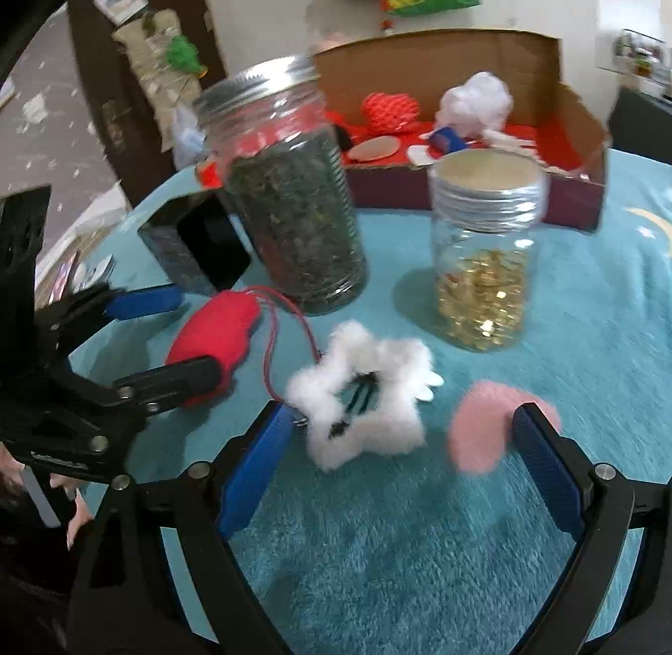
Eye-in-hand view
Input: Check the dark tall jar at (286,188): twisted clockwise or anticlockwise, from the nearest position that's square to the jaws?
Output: anticlockwise
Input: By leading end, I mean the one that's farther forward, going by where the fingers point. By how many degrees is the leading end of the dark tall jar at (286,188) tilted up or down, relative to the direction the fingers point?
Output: 56 deg down
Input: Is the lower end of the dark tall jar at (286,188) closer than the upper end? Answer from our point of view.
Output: nope
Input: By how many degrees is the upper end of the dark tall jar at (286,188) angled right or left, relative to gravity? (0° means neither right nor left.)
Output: 0 deg
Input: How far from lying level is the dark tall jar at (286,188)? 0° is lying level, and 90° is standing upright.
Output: 89 deg
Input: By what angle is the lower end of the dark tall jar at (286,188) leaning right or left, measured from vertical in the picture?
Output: 20 deg right
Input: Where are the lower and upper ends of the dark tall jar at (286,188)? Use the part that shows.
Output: (334,309) and (246,69)
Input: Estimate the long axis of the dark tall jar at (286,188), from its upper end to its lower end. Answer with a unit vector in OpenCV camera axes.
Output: [0.30, 0.63, 0.72]
